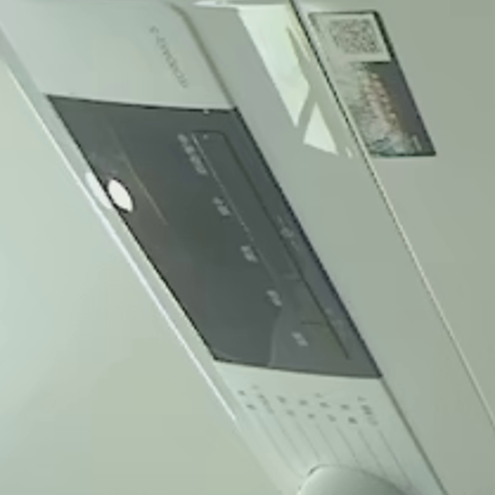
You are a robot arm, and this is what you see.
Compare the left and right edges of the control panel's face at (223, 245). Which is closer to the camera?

Right

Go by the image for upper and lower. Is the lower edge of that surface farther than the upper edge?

Yes

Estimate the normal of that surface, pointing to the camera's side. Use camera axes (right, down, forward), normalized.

x=-0.44, y=0.70, z=-0.57

